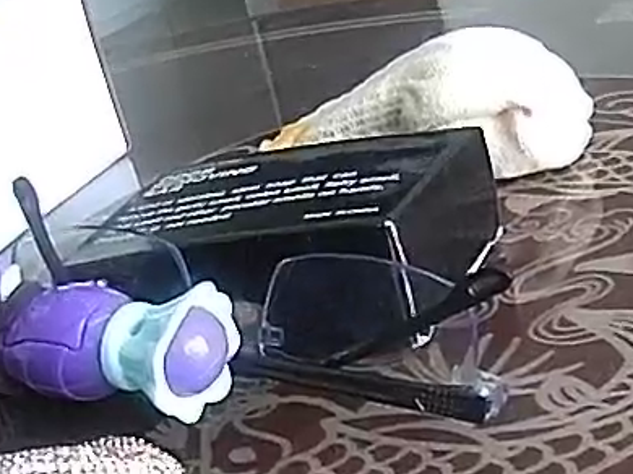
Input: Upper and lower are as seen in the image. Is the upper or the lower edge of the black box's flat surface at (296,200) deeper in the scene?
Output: upper
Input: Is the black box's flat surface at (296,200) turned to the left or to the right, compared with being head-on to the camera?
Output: left
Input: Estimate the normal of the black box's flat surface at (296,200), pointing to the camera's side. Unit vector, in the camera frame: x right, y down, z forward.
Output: (-0.29, -0.87, -0.39)
